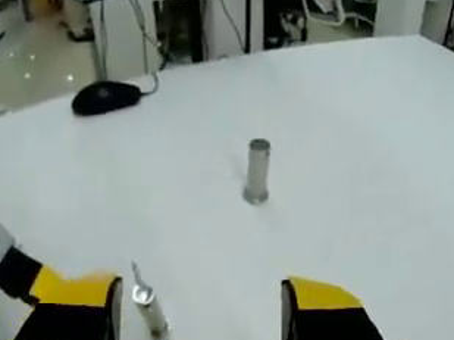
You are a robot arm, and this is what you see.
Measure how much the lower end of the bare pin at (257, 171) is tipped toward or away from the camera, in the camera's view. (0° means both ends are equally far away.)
Away by 42 degrees
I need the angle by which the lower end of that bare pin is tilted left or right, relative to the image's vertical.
Left by 5 degrees
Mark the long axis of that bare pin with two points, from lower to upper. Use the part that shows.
(254, 204) and (260, 138)
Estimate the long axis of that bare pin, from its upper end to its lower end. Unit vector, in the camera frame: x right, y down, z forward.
[-0.01, 0.75, 0.66]
